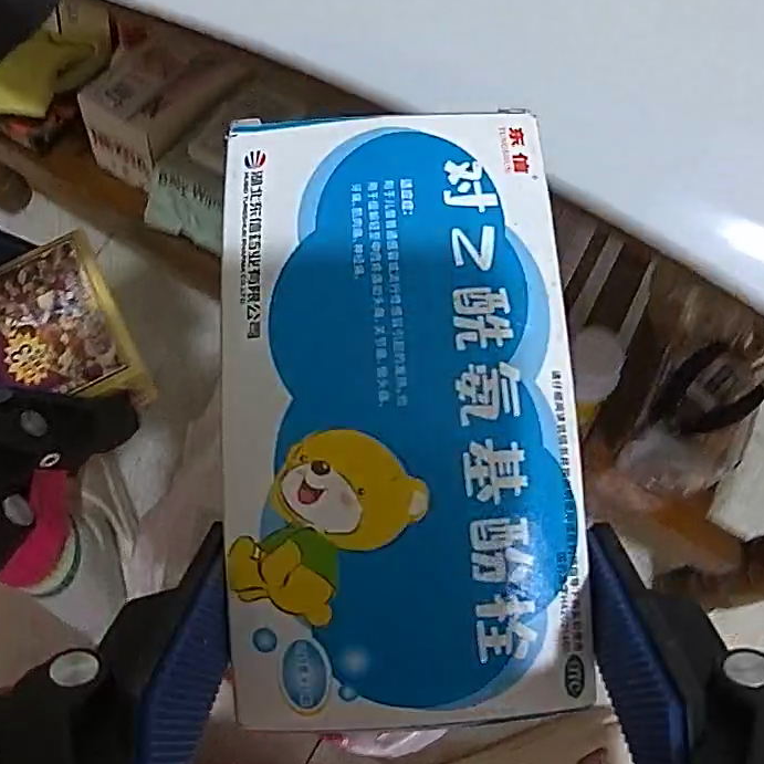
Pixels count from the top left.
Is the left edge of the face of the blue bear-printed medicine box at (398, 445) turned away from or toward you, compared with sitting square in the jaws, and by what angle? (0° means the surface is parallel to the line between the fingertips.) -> away by 1 degree
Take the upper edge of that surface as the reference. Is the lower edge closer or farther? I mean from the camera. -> closer
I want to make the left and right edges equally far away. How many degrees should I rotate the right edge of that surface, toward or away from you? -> turn it away from me by 2 degrees
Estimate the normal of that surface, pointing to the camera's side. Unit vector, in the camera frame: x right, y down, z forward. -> x=-0.07, y=-0.24, z=-0.97
